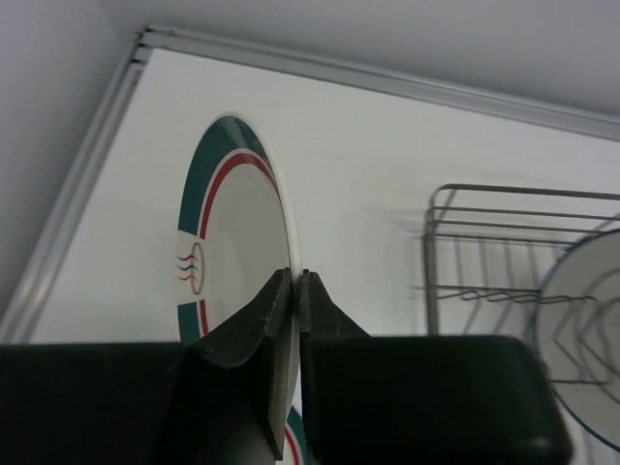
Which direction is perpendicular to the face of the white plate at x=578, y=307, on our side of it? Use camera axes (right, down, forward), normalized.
(-0.46, -0.09, -0.88)
